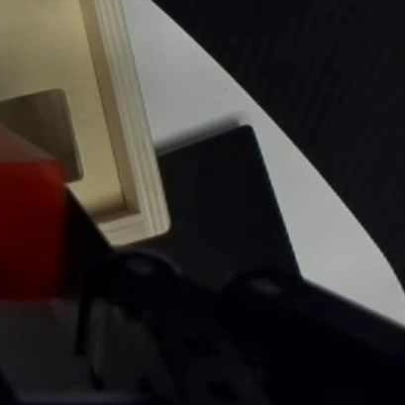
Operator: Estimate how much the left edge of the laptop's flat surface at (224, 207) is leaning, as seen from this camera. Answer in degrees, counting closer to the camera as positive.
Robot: 32
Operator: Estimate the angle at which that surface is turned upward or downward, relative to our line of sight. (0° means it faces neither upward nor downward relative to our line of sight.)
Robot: 6° downward.
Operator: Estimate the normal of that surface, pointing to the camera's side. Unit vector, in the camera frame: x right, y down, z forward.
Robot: (0.51, 0.09, -0.86)
